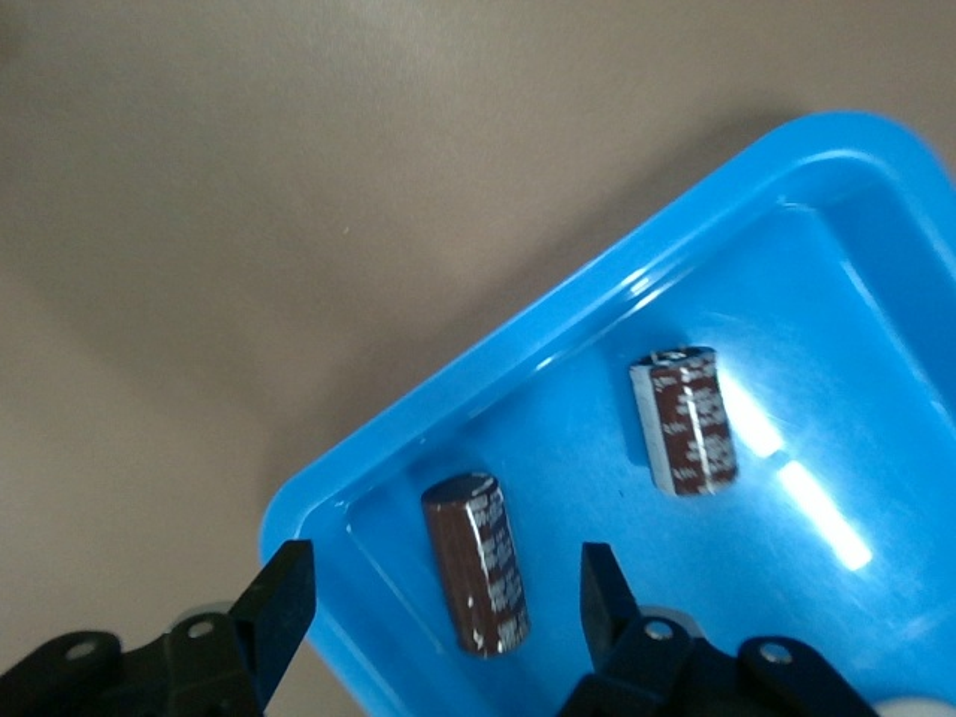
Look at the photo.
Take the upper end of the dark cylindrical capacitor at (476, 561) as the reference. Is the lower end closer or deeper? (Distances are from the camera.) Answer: Deeper
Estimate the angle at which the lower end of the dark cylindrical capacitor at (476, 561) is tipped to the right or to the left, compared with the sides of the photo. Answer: 12° to the right
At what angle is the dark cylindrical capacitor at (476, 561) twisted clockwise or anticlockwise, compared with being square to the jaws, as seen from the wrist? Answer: 10° anticlockwise
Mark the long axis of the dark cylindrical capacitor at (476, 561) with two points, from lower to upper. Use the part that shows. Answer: (496, 654) and (458, 476)
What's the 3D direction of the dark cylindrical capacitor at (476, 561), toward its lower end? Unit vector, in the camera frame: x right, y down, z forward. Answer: x=0.19, y=0.97, z=0.15
